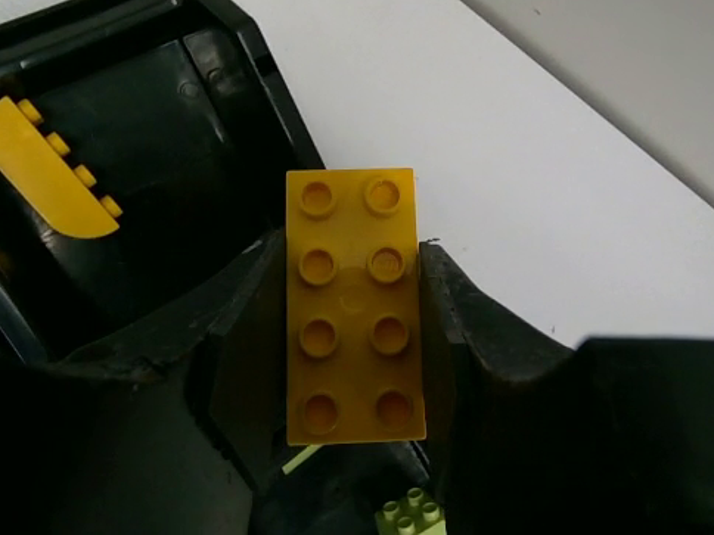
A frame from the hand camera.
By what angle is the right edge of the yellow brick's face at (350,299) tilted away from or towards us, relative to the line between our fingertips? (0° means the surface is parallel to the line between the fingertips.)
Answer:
3° away
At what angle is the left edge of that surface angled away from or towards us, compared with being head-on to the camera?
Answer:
0°
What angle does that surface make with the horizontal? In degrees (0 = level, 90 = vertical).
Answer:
29°
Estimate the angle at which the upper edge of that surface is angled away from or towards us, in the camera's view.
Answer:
4° away
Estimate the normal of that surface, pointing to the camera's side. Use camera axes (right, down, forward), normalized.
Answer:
[0.02, -0.12, -0.99]
